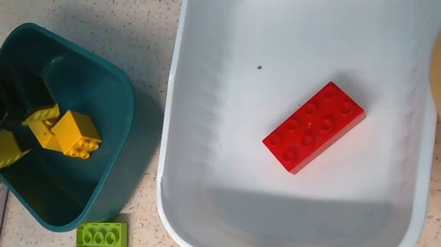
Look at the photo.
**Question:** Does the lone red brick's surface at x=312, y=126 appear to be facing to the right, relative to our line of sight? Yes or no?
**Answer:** No.

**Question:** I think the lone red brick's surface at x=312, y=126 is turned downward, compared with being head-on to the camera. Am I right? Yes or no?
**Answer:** No.

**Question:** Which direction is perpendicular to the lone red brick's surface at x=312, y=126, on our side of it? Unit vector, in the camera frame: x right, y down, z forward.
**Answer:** (-0.41, -0.24, -0.88)

